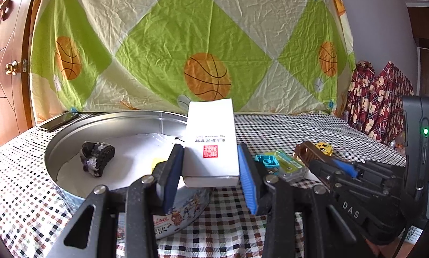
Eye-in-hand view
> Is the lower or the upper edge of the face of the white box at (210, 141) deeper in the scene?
upper
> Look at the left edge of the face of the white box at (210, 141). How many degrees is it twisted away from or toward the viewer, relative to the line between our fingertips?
away by 6°
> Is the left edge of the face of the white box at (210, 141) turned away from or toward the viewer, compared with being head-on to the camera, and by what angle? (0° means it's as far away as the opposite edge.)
away by 6°
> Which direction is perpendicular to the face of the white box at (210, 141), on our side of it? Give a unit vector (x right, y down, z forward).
(-0.07, -0.59, -0.80)
